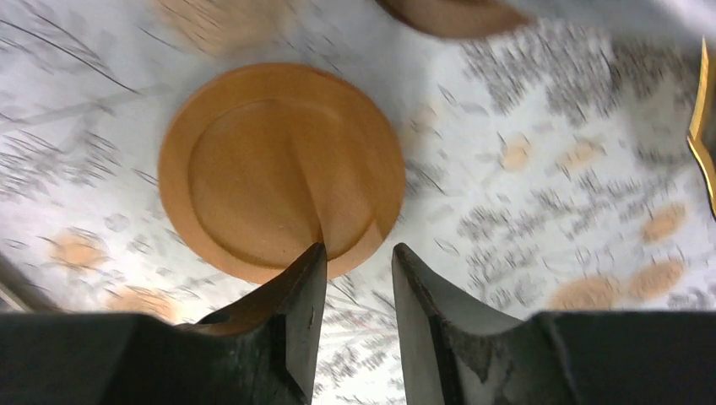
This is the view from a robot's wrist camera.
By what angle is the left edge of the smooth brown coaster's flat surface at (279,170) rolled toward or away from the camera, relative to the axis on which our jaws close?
6° toward
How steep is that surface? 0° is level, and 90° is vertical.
3°
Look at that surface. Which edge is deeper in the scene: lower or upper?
lower
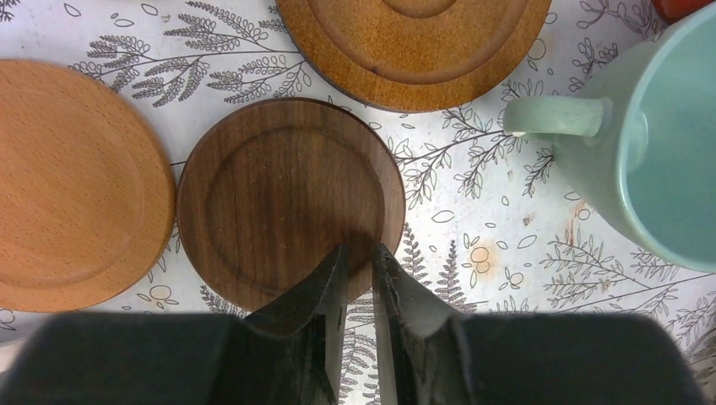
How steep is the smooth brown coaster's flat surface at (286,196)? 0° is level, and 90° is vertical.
3°
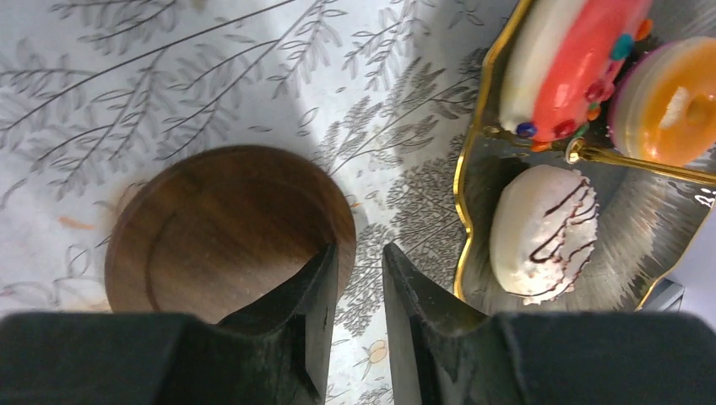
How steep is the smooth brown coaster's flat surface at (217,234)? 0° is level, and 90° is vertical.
2°
